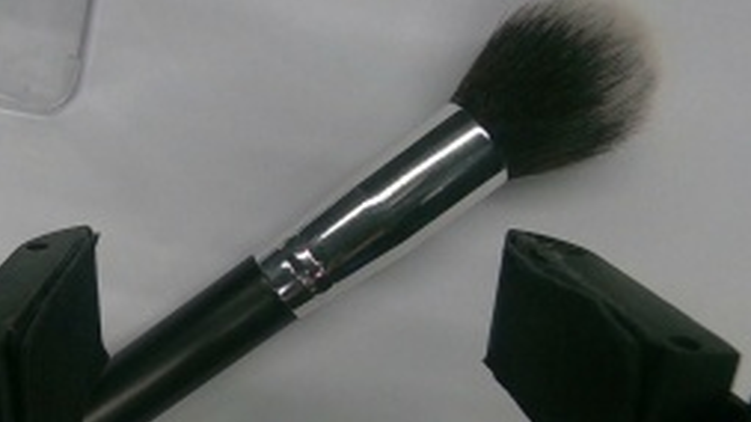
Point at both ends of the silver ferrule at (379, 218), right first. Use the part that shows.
(490, 138) and (275, 292)
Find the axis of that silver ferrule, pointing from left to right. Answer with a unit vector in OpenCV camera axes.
(0.80, -0.59, 0.10)
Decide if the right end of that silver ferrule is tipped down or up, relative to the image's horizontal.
up
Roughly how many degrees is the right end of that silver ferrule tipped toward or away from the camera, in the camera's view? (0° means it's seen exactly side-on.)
away from the camera by 6°
